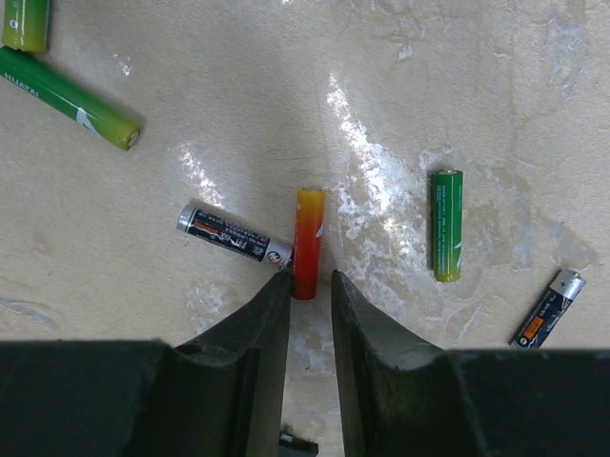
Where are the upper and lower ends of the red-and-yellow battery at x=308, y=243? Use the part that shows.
x=312, y=187 and x=304, y=300

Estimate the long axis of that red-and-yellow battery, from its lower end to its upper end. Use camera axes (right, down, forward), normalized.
x=0.06, y=-0.95, z=-0.30

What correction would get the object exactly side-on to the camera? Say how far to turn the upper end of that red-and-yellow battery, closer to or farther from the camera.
Turn it 20° farther from the camera.

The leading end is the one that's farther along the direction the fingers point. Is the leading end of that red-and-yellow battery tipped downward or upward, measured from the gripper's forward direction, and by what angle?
58° up.

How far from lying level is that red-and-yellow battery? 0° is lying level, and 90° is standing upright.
1°.

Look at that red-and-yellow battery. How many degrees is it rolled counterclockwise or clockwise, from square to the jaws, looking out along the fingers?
5° CW.

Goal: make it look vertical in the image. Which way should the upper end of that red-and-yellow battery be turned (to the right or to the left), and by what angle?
Turn it 4° left.

